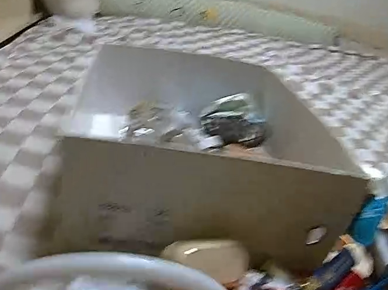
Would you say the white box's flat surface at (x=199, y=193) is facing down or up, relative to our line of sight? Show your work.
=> Normal (right, down, forward): x=0.12, y=0.47, z=-0.87
Result: Down
